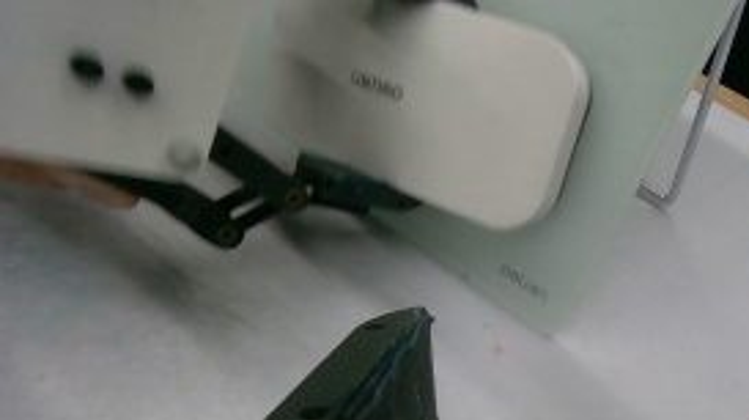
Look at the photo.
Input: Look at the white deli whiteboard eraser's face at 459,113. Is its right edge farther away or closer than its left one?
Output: Closer.
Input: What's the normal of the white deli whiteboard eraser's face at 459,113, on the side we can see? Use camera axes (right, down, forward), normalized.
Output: x=-0.60, y=0.00, z=-0.80
